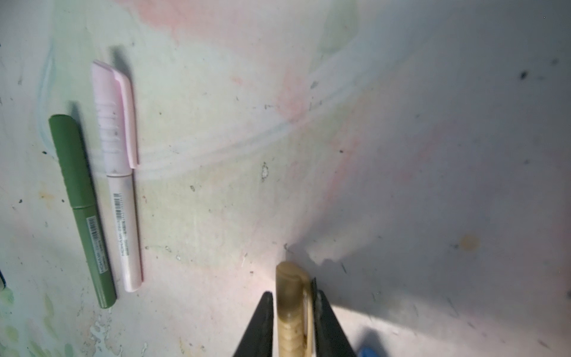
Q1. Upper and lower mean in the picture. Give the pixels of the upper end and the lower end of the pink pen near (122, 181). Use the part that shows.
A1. (110, 63) and (132, 291)

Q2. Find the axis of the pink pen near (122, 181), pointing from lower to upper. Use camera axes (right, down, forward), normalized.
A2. x=0.12, y=-0.97, z=-0.23

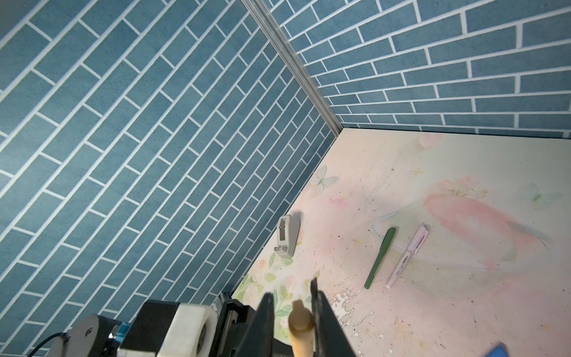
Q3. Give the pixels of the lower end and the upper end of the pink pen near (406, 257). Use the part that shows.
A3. (386, 287) and (426, 226)

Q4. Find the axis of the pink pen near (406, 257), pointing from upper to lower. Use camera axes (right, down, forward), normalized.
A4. x=-0.61, y=0.79, z=-0.09

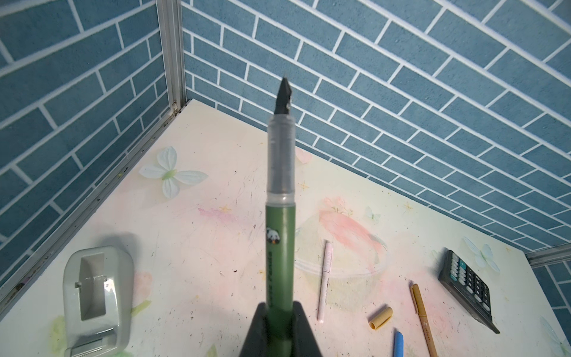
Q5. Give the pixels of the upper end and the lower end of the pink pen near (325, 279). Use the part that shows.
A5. (330, 242) and (319, 322)

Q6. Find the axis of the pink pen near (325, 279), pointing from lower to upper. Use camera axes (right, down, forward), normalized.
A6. x=0.26, y=-0.71, z=0.65

